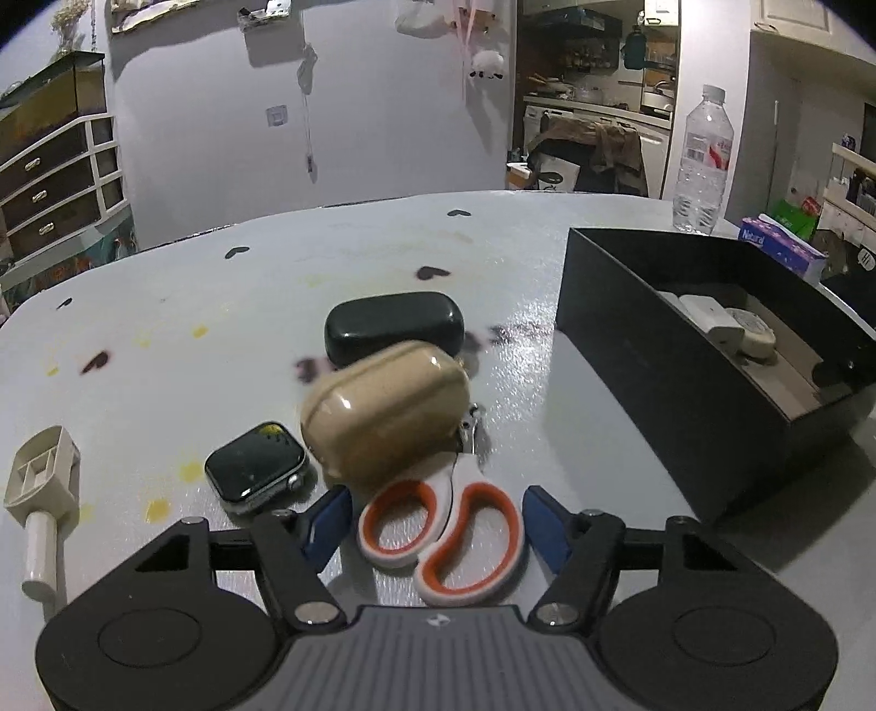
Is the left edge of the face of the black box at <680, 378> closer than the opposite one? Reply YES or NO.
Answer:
NO
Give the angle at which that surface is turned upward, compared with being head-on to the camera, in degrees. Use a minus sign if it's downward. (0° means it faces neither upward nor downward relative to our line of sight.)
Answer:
-13
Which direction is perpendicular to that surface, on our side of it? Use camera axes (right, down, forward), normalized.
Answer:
[-0.97, 0.16, -0.19]
